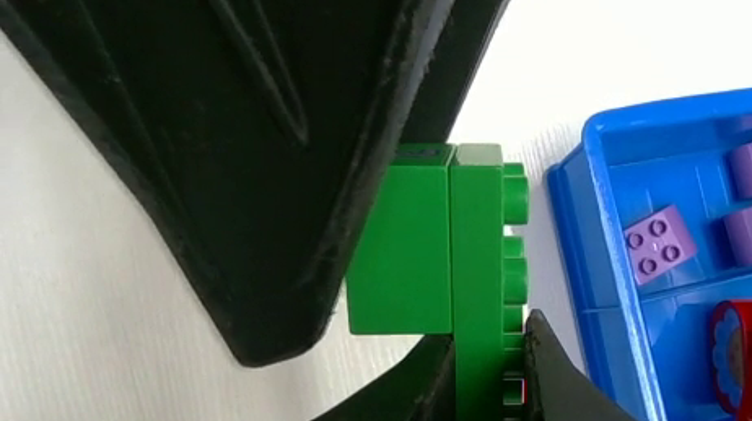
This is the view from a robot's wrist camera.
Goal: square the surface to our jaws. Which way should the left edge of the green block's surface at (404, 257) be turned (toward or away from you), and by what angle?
Turn it 1 degree away from me
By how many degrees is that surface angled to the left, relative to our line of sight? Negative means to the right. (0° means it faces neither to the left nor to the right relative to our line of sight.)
10
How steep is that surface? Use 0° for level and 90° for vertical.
25 degrees
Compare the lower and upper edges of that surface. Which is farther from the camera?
Lower
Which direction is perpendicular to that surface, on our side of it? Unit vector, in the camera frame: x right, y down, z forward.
(-0.21, 0.21, -0.96)
